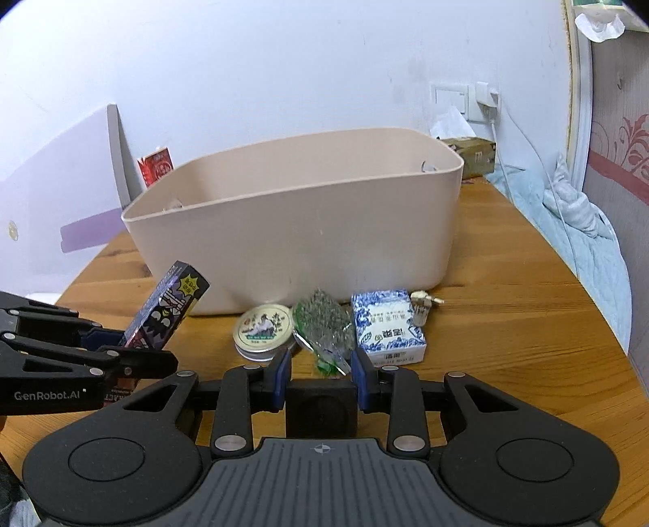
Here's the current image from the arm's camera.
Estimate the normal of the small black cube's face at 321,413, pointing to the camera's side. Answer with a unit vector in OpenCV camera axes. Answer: [0.07, -0.07, -0.99]
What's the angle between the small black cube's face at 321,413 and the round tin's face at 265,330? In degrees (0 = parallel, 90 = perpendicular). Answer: 50 degrees
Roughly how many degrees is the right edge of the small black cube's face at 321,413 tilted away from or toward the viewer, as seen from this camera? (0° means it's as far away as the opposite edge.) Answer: 4 degrees away from the viewer
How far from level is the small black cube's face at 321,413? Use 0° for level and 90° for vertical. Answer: 53 degrees
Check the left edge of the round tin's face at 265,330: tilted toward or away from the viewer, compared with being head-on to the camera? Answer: Away from the viewer
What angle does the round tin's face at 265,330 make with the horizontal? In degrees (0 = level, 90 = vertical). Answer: 4 degrees
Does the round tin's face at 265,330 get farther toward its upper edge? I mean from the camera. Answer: Yes
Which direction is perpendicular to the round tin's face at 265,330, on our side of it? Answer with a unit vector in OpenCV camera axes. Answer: [-0.16, -0.78, -0.61]
